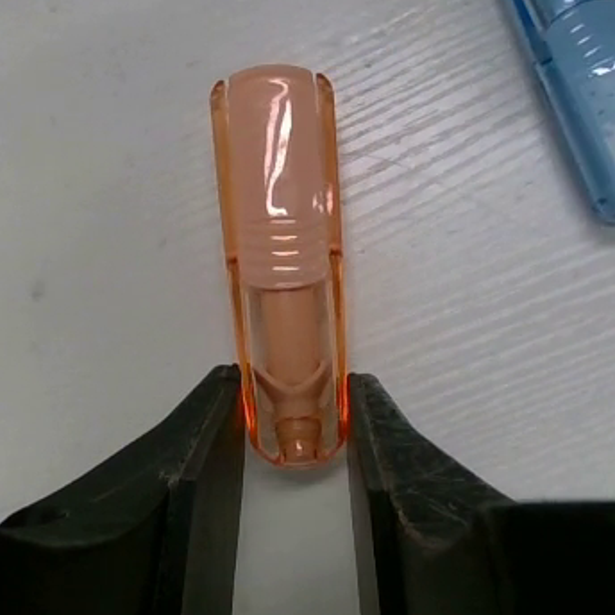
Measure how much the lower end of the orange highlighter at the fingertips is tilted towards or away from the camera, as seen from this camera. towards the camera by 5 deg
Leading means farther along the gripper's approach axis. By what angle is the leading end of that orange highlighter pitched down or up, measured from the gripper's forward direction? up by 38 deg
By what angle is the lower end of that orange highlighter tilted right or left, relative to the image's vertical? right by 4 deg
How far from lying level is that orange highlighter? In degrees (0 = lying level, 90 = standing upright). 5 deg
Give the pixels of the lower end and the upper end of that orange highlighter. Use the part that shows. (300, 468) and (269, 65)
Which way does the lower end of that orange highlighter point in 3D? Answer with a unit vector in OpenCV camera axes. [0.08, 1.00, -0.02]
